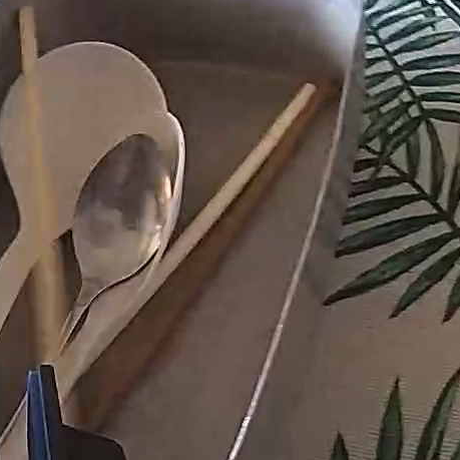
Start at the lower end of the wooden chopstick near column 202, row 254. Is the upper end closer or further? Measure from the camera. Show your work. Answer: Ends: upper column 316, row 82; lower column 77, row 418
Axis, lower to upper (right, down, forward): [0.53, -0.75, 0.38]
Result: Further.
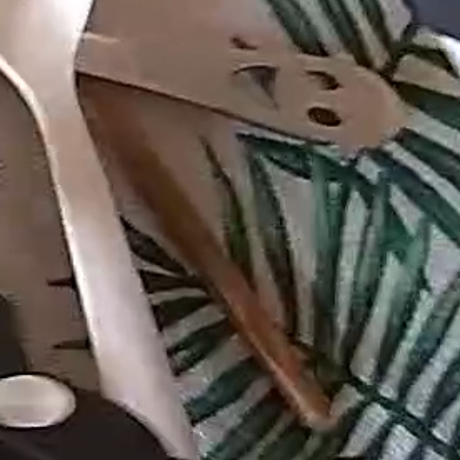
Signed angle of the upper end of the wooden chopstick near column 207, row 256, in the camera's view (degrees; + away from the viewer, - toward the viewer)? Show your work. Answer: Ends: upper column 82, row 86; lower column 328, row 427
Axis, lower to upper (right, down, forward): [-0.60, -0.80, -0.02]
Result: -1
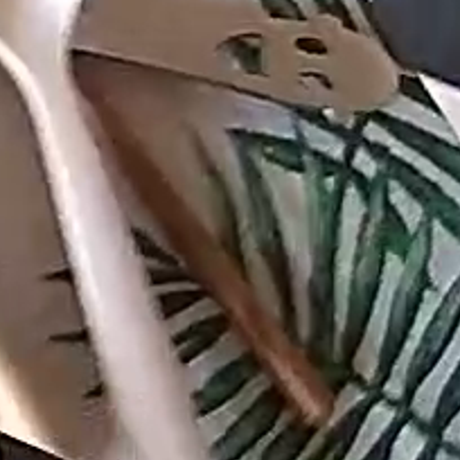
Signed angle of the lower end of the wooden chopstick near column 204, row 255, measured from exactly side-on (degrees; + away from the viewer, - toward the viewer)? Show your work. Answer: Ends: lower column 327, row 422; upper column 78, row 89
Axis, upper to lower (right, down, forward): [0.61, 0.79, -0.09]
Result: -5
